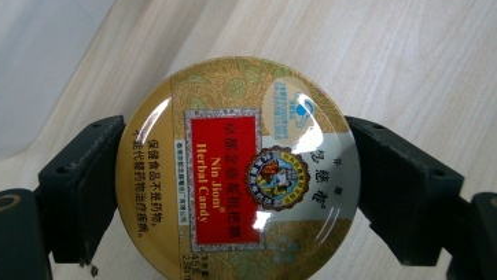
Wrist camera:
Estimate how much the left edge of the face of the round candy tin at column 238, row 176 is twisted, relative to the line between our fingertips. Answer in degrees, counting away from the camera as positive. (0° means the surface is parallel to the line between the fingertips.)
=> 2
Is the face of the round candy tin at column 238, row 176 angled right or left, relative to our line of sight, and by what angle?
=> 4° right
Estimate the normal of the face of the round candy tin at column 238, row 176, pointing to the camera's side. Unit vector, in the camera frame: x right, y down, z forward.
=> x=0.11, y=0.07, z=-0.99
